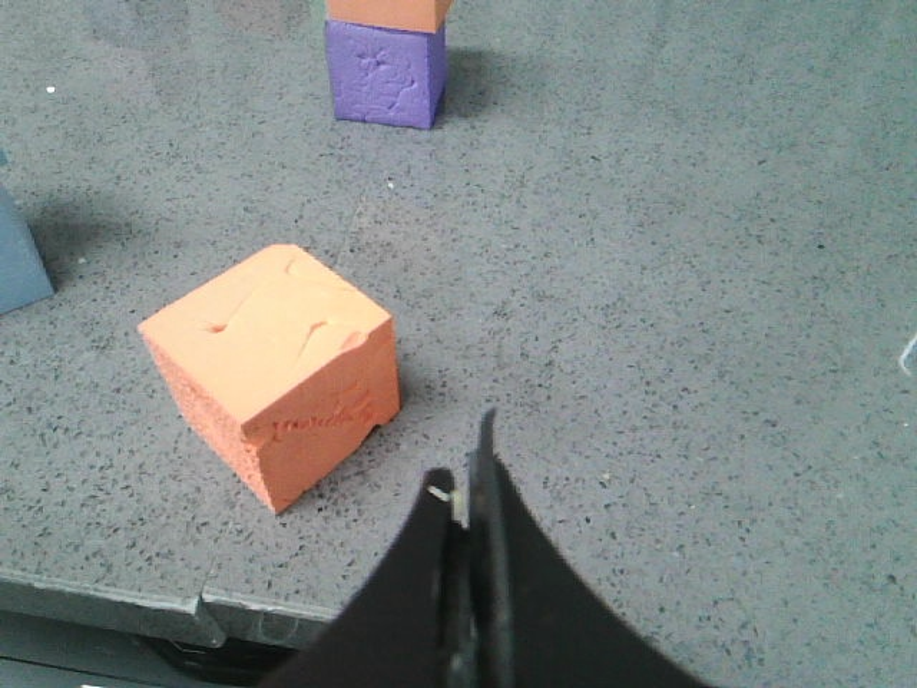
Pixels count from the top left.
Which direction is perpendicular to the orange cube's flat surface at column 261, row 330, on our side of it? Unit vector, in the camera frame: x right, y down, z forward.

[0.02, -0.64, -0.77]

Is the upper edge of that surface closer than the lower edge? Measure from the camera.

no

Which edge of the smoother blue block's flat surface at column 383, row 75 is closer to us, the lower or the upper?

upper

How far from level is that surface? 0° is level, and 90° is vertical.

90 deg

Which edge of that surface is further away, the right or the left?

left

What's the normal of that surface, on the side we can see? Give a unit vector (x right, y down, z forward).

[-0.17, 0.75, -0.64]

